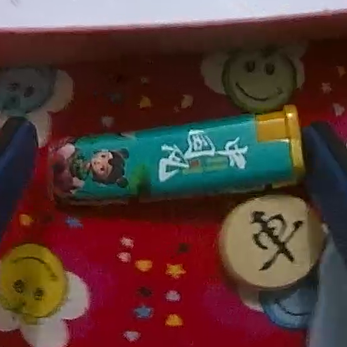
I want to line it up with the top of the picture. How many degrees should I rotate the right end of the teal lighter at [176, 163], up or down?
Turn it down by 7 deg.
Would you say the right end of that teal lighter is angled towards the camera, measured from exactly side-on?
Yes.
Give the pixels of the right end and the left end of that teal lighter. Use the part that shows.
[302, 142] and [50, 173]
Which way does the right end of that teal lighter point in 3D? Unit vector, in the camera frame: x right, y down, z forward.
[0.98, -0.12, -0.15]
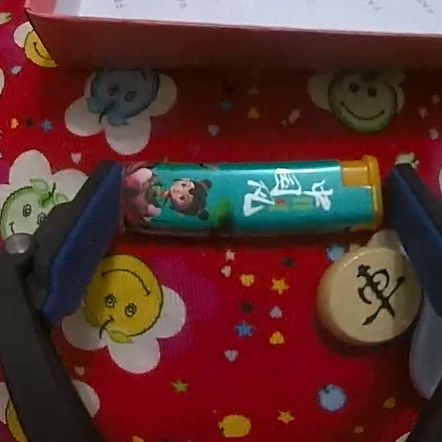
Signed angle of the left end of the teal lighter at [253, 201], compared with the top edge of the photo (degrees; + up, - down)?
1
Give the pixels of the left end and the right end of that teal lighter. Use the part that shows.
[124, 193] and [381, 197]
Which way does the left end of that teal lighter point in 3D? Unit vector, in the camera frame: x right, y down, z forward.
[-1.00, -0.03, 0.08]
